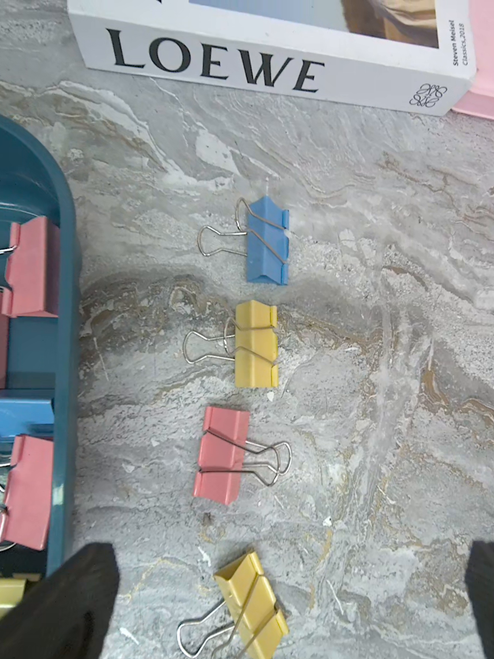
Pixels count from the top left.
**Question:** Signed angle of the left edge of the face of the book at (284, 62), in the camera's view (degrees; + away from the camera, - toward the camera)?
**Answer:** -4

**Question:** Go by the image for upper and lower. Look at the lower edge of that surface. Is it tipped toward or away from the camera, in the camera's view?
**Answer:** away from the camera

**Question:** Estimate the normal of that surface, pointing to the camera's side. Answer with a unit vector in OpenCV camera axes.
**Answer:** x=0.04, y=0.98, z=-0.17

